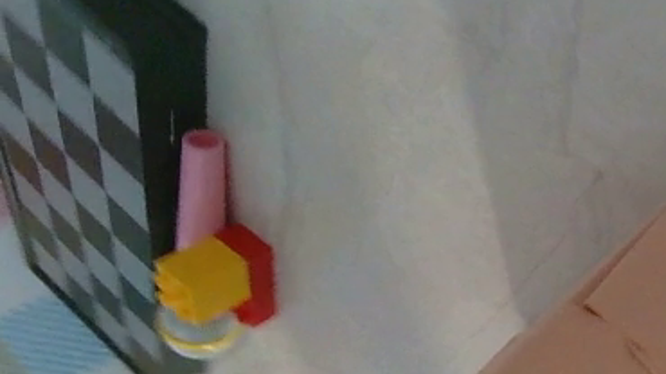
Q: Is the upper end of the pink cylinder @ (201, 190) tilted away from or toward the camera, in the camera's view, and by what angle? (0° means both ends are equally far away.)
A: 35° toward
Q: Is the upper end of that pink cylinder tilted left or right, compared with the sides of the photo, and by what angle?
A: 5° right
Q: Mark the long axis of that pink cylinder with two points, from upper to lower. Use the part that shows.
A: (206, 129) and (196, 251)
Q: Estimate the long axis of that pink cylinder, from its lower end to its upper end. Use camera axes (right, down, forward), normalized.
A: [0.19, -0.82, -0.54]
